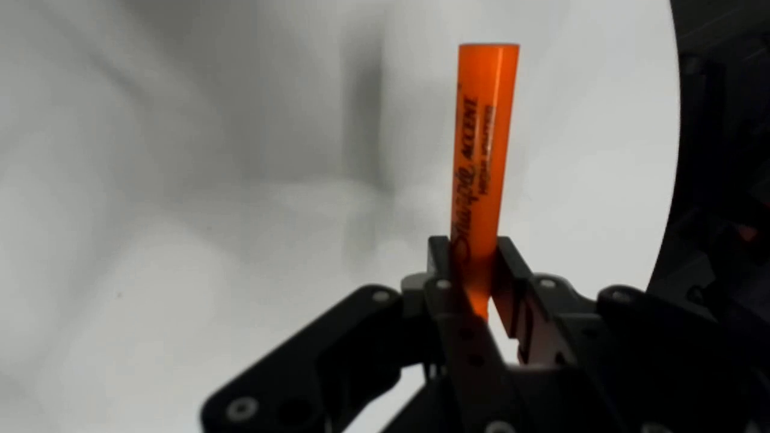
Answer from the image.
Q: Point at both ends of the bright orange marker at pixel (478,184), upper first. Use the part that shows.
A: (490,44) and (466,316)
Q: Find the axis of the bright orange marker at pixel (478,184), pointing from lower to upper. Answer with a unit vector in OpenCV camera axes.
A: x=0.00, y=-0.92, z=-0.40
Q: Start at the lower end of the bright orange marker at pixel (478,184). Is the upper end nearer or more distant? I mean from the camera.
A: Nearer.
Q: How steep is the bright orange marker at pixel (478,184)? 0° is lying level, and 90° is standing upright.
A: 3 deg.
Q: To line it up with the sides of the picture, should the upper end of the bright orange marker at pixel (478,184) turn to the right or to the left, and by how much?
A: Turn it 5 deg to the left.
